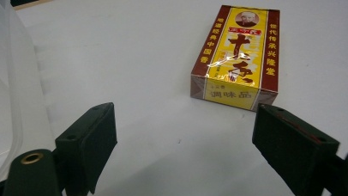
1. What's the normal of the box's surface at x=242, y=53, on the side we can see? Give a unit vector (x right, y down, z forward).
[-0.04, -0.65, -0.76]
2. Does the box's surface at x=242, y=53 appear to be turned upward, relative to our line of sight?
yes
